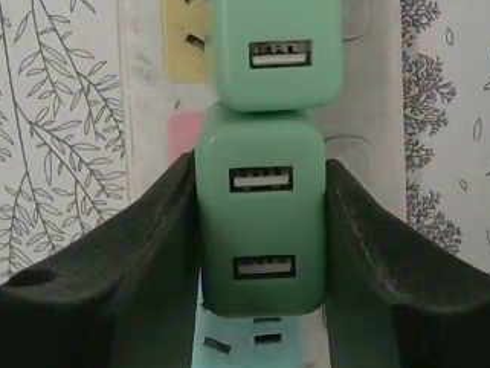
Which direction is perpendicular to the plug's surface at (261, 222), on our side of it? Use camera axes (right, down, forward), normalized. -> [0.04, 0.23, -0.97]
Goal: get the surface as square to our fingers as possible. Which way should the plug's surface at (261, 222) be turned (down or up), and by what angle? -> turn it 45° down
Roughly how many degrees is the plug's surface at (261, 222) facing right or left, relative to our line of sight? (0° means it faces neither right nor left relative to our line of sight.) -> 4° right
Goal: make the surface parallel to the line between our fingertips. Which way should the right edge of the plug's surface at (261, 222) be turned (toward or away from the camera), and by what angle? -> turn it 5° toward the camera
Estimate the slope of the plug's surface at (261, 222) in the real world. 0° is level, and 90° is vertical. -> 2°
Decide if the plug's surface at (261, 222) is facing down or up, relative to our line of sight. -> down
